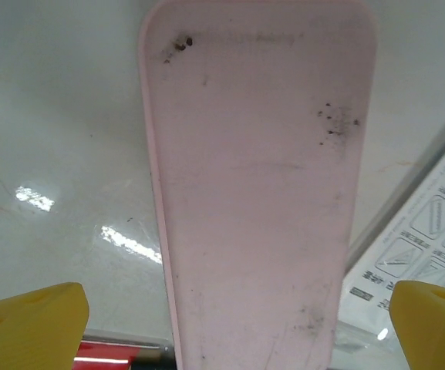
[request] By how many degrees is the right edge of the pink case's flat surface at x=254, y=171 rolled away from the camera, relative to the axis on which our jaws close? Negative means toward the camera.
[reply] 10
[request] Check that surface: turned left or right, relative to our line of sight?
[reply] Right.
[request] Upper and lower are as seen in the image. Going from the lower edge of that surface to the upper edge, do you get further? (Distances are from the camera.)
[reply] No.
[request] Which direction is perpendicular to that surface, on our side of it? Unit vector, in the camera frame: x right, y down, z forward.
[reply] [0.13, 0.37, -0.92]
